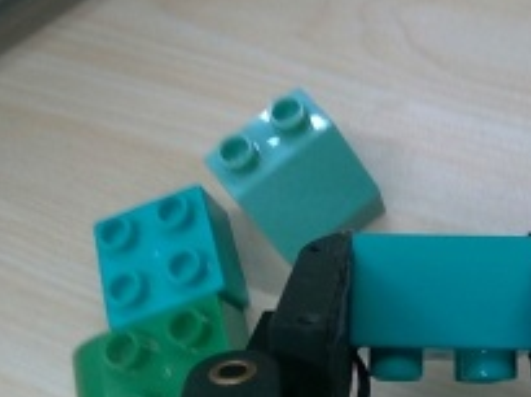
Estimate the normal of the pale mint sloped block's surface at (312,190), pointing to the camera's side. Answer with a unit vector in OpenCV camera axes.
(0.17, 0.24, -0.95)
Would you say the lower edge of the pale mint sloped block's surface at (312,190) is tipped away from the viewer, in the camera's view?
Yes.
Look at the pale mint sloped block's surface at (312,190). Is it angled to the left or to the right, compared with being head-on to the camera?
Right.
